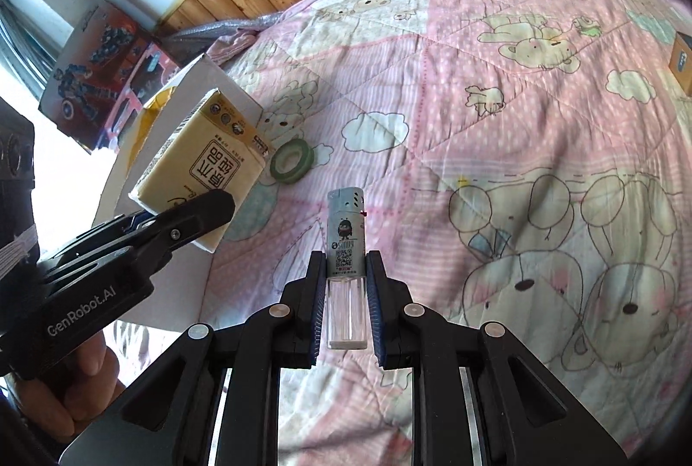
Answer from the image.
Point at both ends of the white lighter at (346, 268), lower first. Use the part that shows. (344, 349) and (347, 187)
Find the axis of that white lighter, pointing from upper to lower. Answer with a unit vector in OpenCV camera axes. [-0.02, 0.94, -0.35]
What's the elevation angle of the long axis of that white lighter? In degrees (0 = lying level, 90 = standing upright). 1 degree.
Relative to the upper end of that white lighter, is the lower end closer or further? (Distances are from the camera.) Closer.
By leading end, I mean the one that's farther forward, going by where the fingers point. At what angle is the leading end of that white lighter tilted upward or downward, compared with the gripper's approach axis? 45 degrees up.
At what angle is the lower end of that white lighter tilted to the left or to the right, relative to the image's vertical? 1 degree left.
